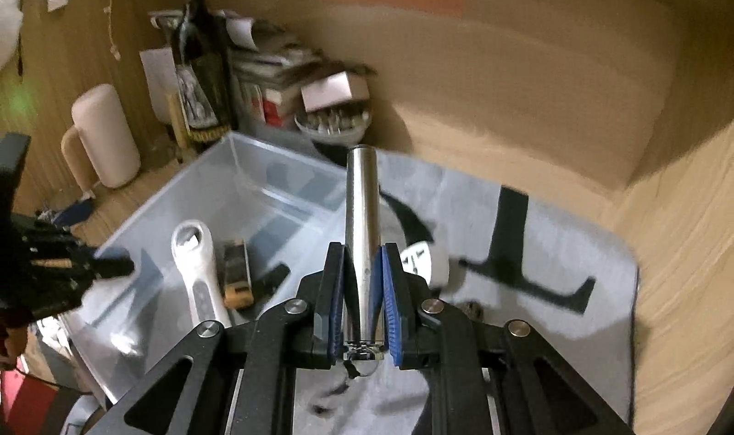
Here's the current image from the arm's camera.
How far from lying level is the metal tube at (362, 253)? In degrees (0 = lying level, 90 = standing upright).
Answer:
16°
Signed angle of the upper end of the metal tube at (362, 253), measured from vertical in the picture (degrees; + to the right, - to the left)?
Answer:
0
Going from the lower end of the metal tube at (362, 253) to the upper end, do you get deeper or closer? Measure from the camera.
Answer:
deeper
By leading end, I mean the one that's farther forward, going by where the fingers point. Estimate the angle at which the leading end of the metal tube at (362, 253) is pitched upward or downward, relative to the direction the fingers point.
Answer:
up by 43°
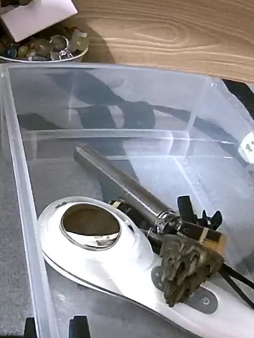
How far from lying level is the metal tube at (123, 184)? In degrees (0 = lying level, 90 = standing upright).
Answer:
7°
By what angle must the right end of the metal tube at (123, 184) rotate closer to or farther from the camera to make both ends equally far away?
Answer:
turn it farther from the camera by 36°
